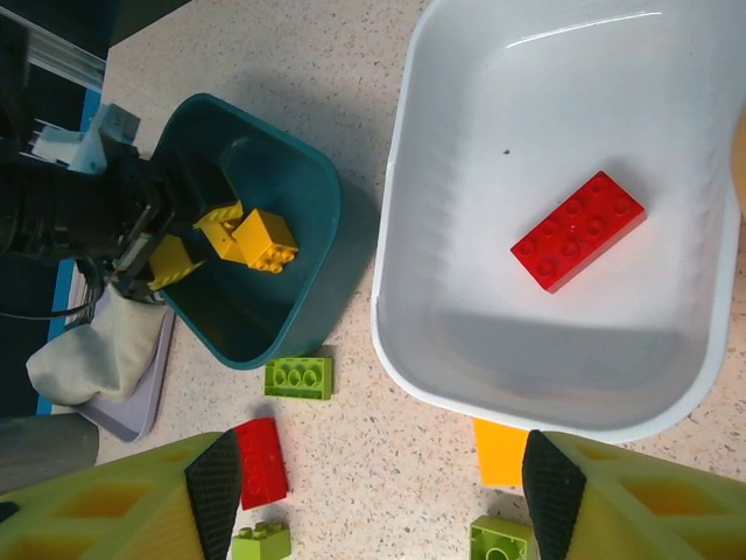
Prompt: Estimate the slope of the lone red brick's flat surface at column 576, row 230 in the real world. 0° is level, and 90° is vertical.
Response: 1°

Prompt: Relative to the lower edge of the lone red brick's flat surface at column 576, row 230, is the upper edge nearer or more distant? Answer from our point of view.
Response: More distant

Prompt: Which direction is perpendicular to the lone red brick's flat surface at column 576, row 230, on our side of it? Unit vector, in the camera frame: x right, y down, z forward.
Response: x=-0.56, y=-0.14, z=-0.82

